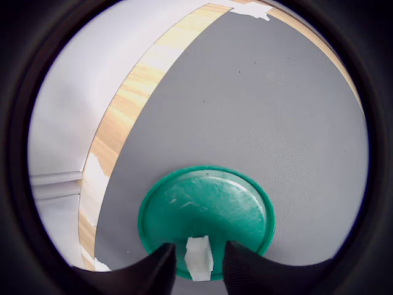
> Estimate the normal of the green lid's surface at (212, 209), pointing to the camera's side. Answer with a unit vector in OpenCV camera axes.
x=-0.13, y=-0.08, z=-0.99
